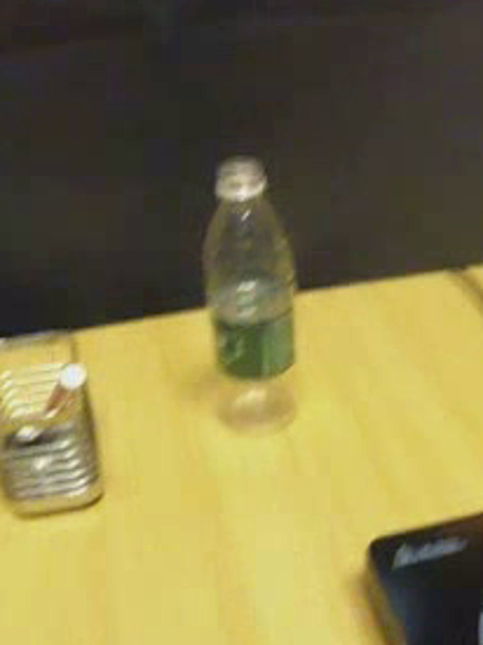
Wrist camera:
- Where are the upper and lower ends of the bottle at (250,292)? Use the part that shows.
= (237,158) and (261,427)
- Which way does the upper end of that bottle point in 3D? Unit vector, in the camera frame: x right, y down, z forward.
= [-0.07, -0.92, -0.39]
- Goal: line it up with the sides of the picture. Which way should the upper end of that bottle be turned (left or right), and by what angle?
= Turn it right by 5°
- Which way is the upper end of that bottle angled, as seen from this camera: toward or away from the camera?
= Toward the camera
